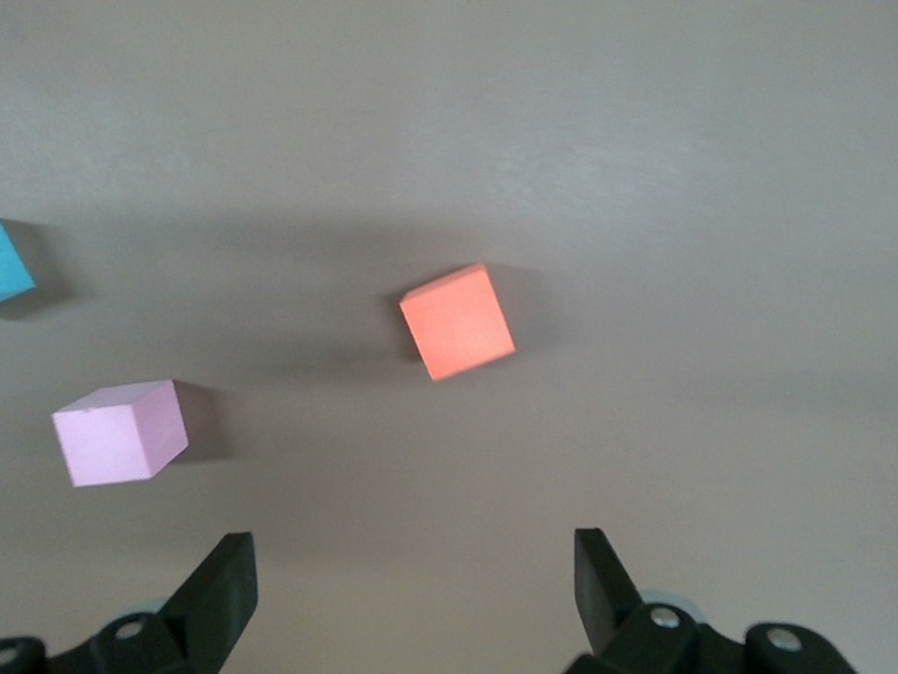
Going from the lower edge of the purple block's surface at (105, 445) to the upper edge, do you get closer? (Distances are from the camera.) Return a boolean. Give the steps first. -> Normal (right, down, forward): [-0.03, 0.24, -0.97]
Result: true
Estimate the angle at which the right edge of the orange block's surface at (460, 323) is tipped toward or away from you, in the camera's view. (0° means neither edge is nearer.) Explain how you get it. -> Normal (right, down, forward): [-0.13, 0.17, -0.98]
Result: toward me by 7°
